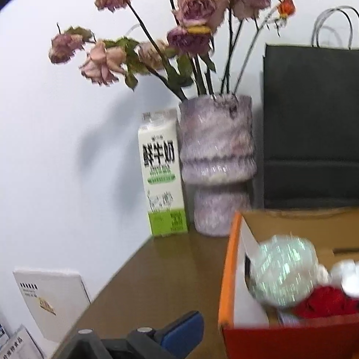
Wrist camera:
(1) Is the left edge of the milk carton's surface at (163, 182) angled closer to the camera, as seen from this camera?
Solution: no
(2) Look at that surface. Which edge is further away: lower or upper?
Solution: lower
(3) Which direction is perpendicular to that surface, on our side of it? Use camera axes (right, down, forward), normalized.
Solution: (-0.10, 0.16, -0.98)
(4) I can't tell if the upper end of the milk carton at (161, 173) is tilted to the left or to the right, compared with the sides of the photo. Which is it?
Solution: left
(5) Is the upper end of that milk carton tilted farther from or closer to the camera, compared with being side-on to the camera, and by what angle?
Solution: closer by 6 deg
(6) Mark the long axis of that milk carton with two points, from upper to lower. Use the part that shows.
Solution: (154, 111) and (172, 234)
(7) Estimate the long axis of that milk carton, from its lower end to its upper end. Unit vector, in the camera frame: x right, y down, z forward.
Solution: (-0.16, -0.98, -0.14)
